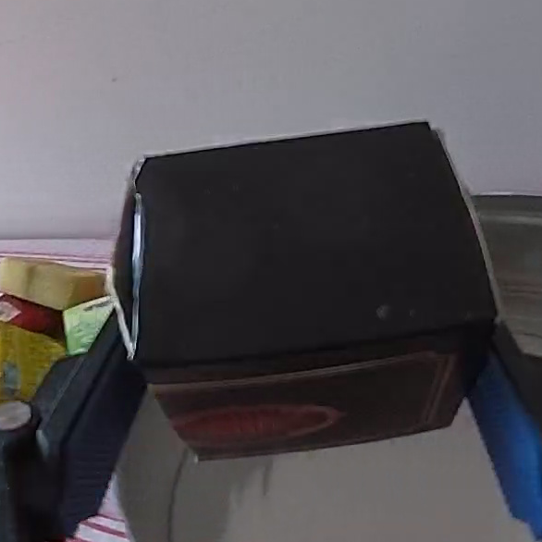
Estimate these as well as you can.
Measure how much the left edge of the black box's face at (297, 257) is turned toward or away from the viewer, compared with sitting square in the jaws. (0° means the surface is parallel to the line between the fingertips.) away by 3°
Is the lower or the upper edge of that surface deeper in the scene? upper
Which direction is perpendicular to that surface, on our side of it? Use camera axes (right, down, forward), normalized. (-0.09, -0.45, -0.89)
